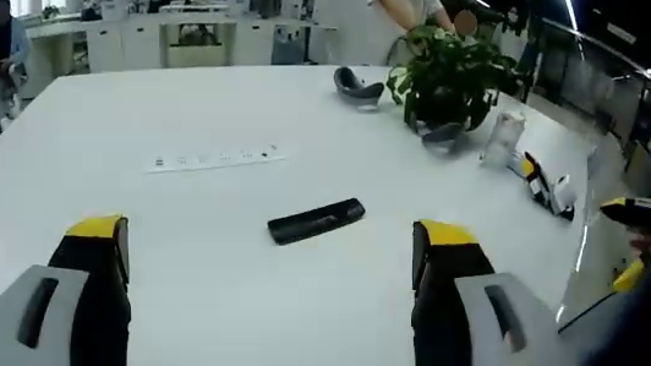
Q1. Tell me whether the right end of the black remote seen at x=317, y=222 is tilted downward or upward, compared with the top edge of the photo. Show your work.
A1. Ends: right x=362, y=205; left x=270, y=235
Result: Upward

